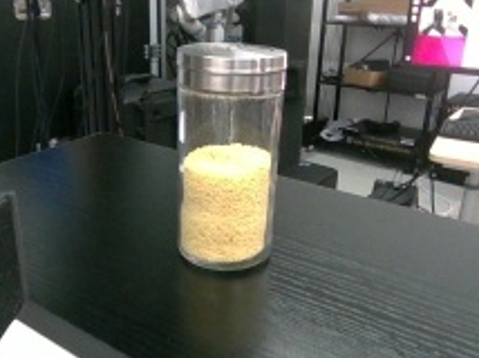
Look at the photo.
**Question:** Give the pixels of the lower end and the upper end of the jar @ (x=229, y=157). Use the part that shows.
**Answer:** (x=225, y=270) and (x=233, y=43)

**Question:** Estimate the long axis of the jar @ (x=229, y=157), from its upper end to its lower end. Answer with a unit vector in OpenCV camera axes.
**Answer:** x=-0.04, y=0.92, z=0.39

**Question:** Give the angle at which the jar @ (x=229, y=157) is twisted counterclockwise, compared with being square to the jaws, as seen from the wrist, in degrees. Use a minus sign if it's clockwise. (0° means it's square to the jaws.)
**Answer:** -1

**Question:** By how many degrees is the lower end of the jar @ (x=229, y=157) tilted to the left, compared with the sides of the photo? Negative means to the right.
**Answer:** 2

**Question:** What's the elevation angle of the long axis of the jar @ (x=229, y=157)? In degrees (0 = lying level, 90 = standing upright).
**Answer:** 89 deg.

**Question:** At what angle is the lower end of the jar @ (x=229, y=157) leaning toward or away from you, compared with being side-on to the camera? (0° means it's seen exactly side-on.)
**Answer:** 22 deg away from me.

